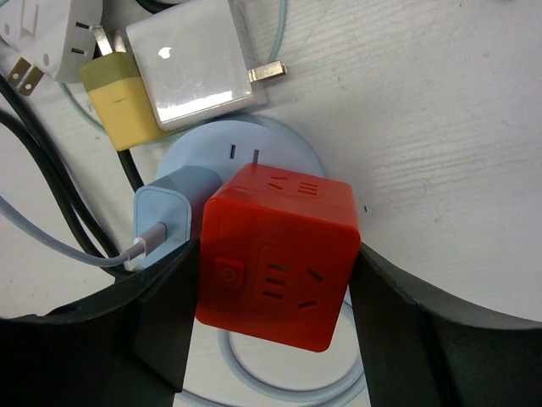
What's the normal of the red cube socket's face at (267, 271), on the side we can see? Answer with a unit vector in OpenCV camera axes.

(-0.14, 0.29, -0.94)

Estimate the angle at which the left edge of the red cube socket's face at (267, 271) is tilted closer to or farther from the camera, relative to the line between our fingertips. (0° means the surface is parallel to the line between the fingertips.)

7° farther from the camera

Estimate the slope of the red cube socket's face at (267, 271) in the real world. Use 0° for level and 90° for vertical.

3°

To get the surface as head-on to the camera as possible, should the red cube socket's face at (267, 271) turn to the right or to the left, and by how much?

turn it 10° to the right

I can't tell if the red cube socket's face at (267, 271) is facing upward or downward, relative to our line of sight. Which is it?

downward

